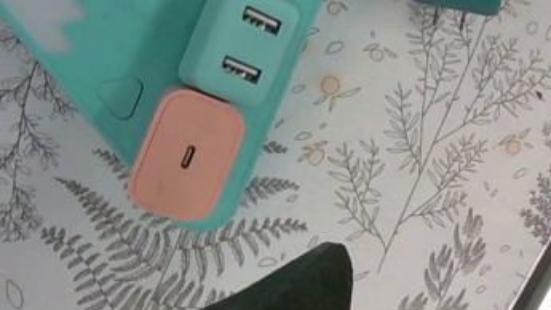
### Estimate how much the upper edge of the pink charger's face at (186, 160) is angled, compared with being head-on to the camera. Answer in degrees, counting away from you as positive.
-6

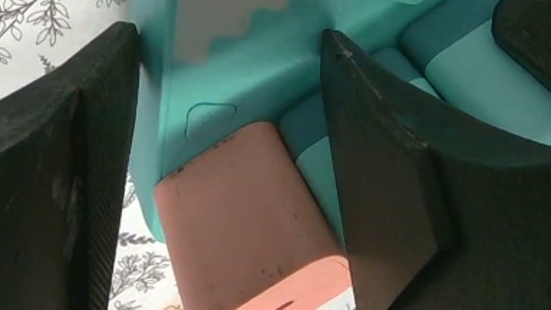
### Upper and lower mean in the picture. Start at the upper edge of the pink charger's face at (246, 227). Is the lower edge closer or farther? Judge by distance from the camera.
closer

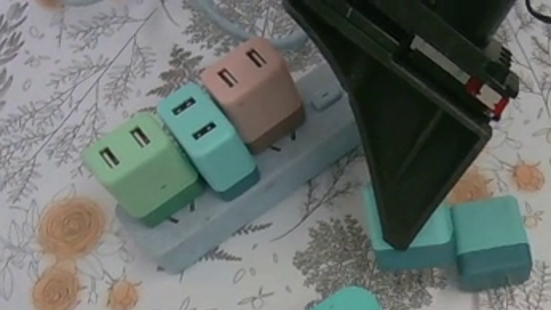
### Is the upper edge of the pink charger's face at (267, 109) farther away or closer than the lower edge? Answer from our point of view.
closer

